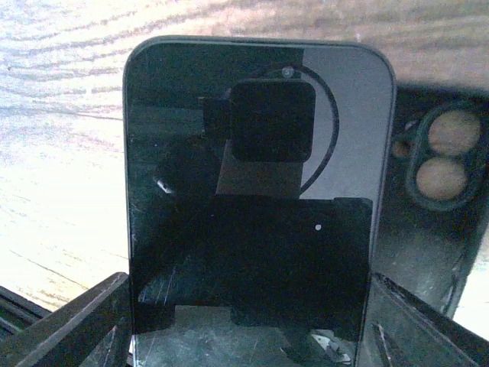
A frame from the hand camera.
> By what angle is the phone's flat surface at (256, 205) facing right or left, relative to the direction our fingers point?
2 deg left
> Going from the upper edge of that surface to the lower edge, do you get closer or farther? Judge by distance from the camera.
farther
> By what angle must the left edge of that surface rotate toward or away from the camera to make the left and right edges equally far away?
turn it 1 deg toward the camera
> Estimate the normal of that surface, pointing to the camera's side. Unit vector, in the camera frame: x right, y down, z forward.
x=-0.05, y=0.15, z=-0.99
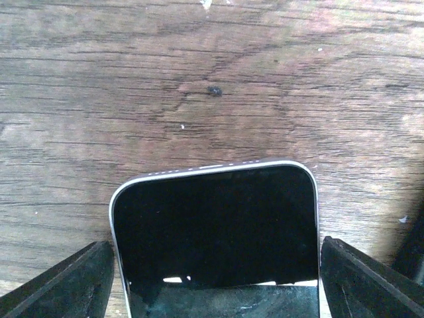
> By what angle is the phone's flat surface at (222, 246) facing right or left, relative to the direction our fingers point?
3 deg right
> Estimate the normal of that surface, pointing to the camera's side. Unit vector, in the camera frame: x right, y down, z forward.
x=0.04, y=0.17, z=-0.98
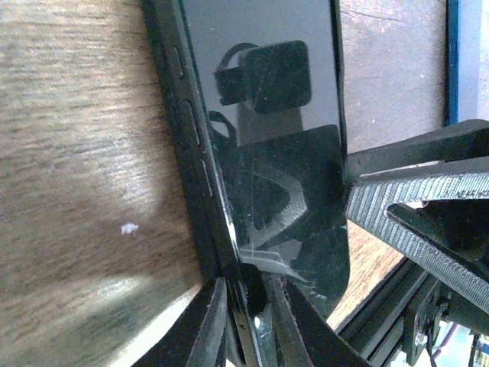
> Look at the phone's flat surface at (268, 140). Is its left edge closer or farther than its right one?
closer
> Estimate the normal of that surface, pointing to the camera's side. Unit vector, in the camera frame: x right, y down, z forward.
x=0.65, y=0.12, z=-0.75
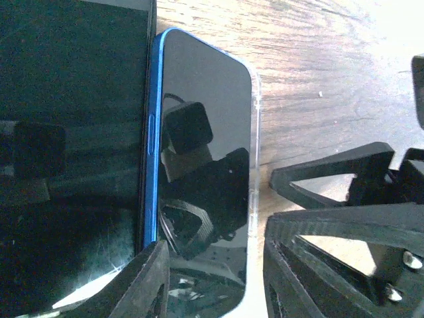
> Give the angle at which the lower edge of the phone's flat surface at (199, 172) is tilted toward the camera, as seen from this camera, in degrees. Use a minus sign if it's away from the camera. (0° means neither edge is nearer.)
-2
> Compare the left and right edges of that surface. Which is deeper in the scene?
right
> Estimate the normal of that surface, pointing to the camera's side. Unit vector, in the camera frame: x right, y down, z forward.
x=0.68, y=-0.01, z=-0.73
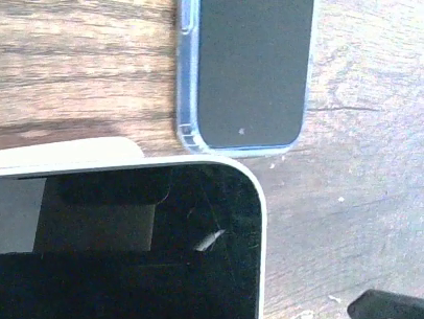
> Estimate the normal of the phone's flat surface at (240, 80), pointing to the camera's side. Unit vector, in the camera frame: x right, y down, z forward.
x=0.71, y=0.04, z=-0.70
